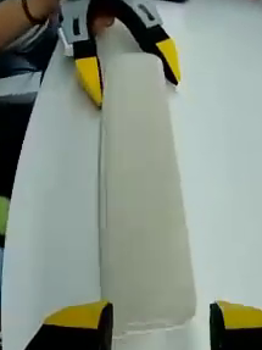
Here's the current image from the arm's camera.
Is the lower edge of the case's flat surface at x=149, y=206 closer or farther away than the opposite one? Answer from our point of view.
Closer
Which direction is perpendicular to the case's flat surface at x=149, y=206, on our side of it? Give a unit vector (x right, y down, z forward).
x=-0.02, y=-0.45, z=-0.89
